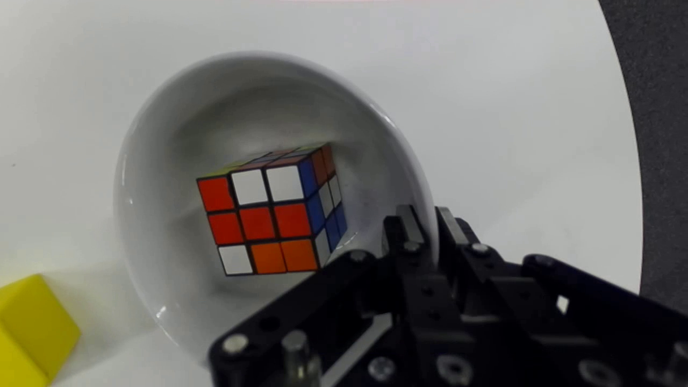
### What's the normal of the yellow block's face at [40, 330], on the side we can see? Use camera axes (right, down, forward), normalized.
[0.90, -0.40, 0.18]

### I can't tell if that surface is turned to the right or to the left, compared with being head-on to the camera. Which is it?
Right

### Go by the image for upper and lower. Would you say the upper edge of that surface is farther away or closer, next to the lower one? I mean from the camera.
Farther away

